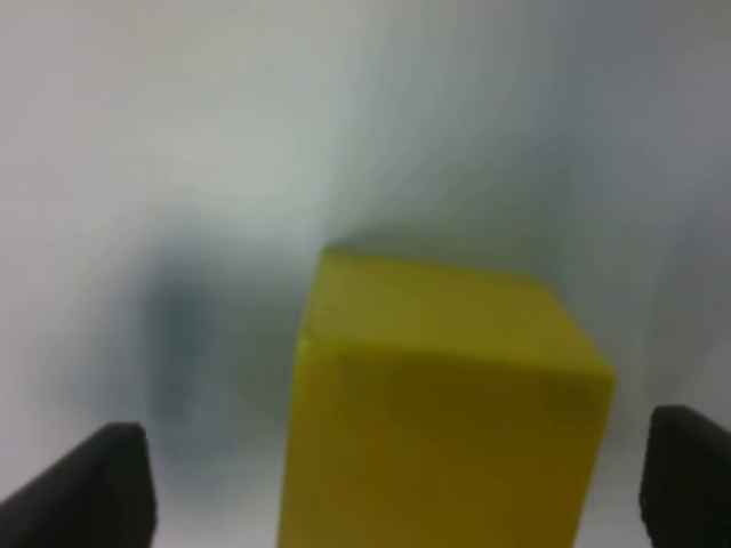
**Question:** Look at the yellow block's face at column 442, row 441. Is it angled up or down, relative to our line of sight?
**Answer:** Down

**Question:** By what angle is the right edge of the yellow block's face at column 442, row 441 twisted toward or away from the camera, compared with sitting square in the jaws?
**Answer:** Away from the camera by 1 deg

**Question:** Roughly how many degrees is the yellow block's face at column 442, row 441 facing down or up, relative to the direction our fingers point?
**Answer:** Up by 6 deg

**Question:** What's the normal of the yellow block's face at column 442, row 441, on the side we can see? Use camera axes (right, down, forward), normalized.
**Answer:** (0.05, 0.28, -0.96)

